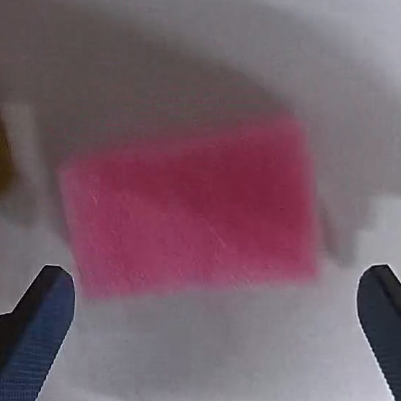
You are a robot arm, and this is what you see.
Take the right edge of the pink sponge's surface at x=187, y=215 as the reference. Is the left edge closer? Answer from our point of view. no
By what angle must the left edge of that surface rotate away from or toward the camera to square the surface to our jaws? turn it 6 degrees toward the camera
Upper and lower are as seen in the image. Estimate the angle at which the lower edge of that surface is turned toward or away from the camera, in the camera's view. 13 degrees away
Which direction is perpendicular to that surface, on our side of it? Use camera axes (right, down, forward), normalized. [-0.13, 0.19, -0.97]
